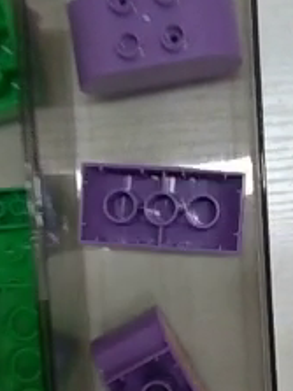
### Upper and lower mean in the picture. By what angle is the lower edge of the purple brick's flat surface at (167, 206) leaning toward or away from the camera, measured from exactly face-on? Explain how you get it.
Normal (right, down, forward): [-0.22, -0.10, -0.97]
Result: toward the camera by 5°

